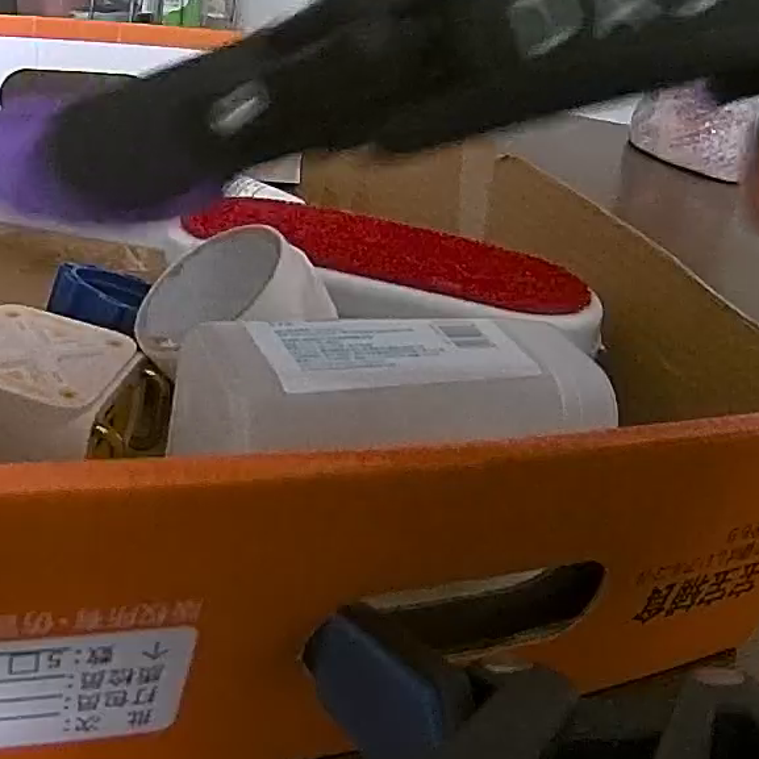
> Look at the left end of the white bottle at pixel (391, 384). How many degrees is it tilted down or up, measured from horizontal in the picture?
3° down
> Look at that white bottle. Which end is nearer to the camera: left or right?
The left end
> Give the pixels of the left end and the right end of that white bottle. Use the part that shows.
(165, 395) and (616, 371)
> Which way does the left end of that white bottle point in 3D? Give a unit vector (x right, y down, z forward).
(-0.89, 0.04, -0.45)
